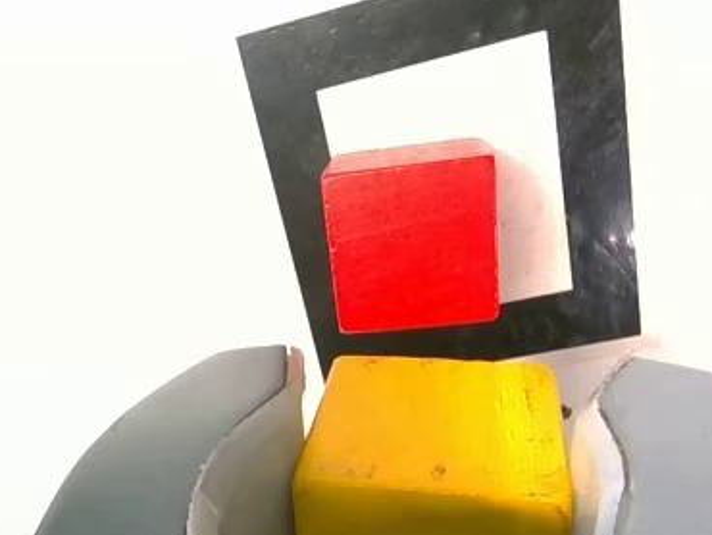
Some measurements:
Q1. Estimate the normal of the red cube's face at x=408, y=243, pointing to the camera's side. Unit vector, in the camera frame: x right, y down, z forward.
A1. [-0.04, 0.24, -0.97]

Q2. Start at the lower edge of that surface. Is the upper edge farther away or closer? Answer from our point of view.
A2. closer

